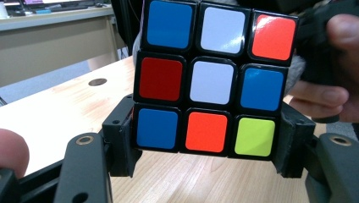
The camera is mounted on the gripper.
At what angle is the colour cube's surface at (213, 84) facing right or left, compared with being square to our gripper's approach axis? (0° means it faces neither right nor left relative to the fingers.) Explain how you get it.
Normal (right, down, forward): [0.01, 0.18, -0.98]
Fingers: [0.00, -0.30, 0.95]
Result: 1° right
